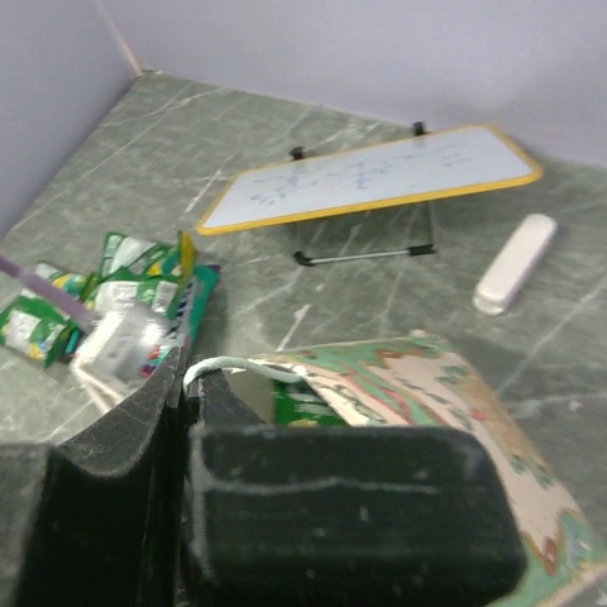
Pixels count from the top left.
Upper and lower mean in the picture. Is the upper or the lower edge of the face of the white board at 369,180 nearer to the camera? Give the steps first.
Normal (right, down, forward): [-0.17, -0.86, -0.47]
Result: Lower.
